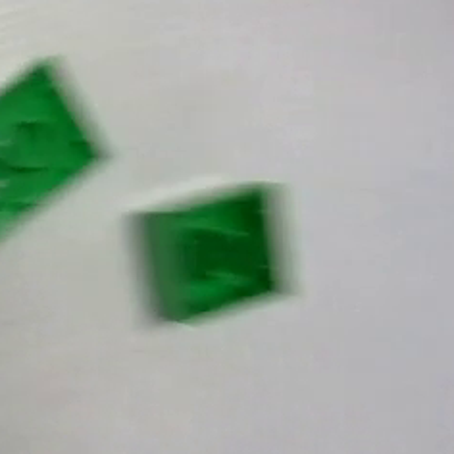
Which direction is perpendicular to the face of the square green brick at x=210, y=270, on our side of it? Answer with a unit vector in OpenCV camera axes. [0.53, 0.03, -0.85]
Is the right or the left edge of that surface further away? Right
